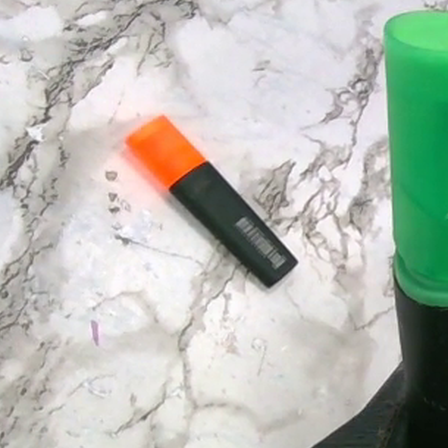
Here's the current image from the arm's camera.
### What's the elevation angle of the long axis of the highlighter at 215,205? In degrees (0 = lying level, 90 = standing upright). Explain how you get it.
Ends: upper 140,127; lower 284,276
Axis, lower to upper (right, down, forward): x=-0.67, y=-0.74, z=0.10
Up: x=0.26, y=-0.40, z=-0.88
Result: 2°

